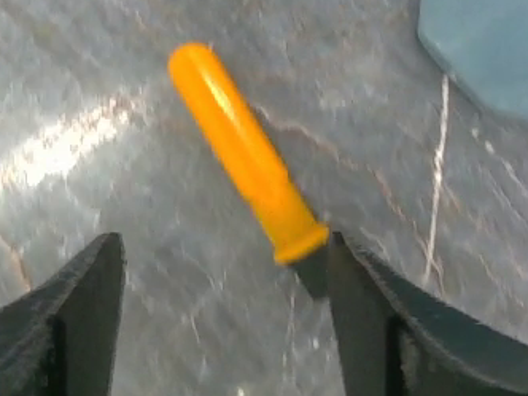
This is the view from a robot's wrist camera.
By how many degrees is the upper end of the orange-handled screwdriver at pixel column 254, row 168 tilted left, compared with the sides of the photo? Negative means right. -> 32
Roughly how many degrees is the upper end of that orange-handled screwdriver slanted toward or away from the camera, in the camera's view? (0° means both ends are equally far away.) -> 2° toward
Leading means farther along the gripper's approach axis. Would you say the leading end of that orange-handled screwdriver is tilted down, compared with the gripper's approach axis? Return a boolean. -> false
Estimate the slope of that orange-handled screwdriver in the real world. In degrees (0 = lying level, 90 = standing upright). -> 1°
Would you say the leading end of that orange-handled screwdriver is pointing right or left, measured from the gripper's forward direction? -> left
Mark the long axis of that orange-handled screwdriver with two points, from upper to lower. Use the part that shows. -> column 180, row 47 and column 329, row 289
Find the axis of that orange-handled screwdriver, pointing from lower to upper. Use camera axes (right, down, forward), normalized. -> [-0.52, -0.85, -0.08]
